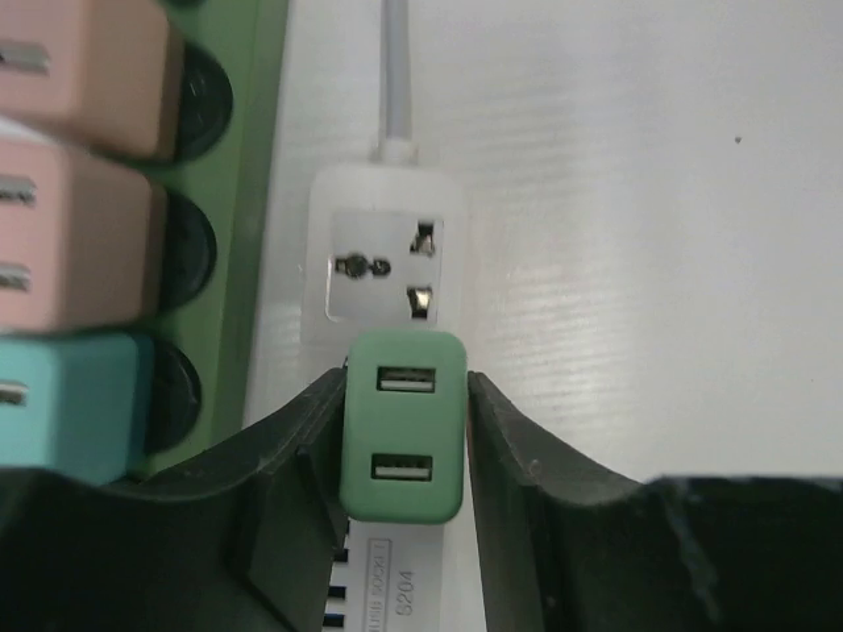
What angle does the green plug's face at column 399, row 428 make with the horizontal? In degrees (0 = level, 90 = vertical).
16°
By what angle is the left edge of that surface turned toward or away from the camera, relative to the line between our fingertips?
Toward by 2°
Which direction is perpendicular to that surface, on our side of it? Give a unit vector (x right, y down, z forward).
(0.01, -0.22, -0.98)
